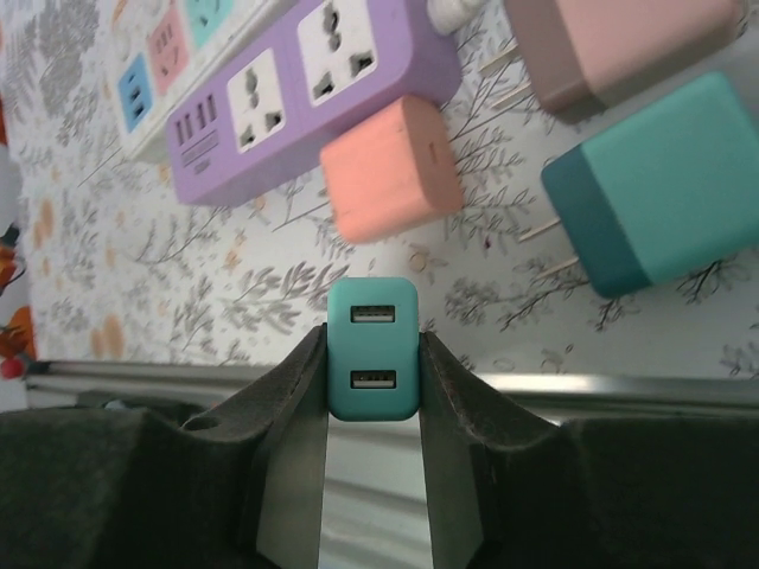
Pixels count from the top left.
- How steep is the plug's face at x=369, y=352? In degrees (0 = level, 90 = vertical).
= 46°
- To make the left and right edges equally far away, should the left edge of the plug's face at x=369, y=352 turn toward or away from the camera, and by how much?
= turn it away from the camera by 4°
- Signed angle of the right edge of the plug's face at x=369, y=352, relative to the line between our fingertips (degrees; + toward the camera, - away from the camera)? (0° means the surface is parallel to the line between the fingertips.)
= -5
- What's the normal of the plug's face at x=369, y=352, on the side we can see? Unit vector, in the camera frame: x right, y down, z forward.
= (0.09, -0.12, -0.99)
